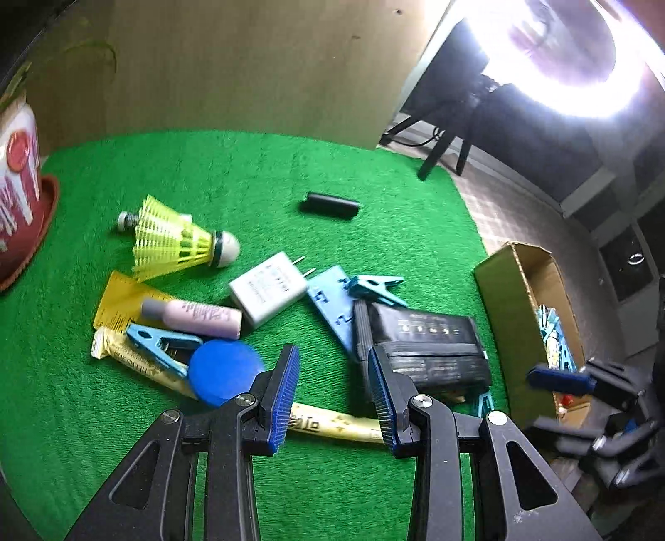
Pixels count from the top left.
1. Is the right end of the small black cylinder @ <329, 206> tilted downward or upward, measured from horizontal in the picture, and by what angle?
10 degrees downward
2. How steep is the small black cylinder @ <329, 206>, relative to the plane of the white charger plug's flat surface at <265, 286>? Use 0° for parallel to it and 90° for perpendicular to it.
3 degrees
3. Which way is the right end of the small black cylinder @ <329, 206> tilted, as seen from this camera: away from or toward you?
Away from me
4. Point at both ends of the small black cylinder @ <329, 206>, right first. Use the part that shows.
<359, 212> and <299, 201>
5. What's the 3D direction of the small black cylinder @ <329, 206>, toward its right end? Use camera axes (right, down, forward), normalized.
(0.96, 0.12, 0.25)
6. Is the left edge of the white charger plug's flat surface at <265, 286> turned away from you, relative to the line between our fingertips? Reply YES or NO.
NO
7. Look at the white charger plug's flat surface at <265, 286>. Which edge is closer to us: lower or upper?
The lower edge
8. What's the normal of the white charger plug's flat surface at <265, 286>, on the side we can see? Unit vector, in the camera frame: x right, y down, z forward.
(0.32, -0.44, -0.84)
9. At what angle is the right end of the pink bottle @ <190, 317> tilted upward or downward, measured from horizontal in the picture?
11 degrees downward
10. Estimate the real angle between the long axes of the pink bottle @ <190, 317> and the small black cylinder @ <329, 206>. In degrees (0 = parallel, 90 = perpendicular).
3 degrees
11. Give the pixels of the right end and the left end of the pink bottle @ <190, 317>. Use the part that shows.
<241, 326> and <141, 307>
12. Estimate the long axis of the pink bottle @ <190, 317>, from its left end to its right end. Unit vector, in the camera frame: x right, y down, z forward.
(0.95, 0.18, 0.26)
